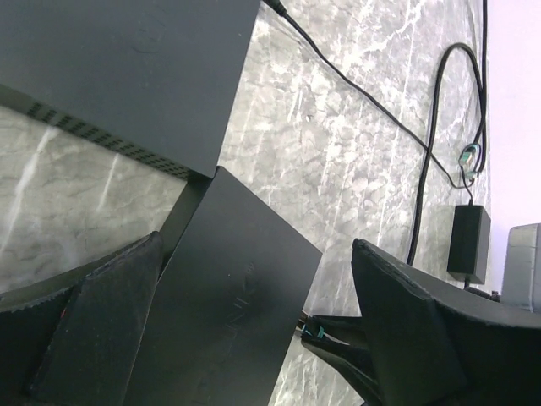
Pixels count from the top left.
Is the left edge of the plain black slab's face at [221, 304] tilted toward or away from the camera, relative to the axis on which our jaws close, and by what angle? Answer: toward by 45°
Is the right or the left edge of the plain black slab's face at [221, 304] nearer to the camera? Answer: left
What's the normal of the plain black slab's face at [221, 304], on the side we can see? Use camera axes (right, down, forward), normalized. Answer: [0.70, 0.00, -0.71]
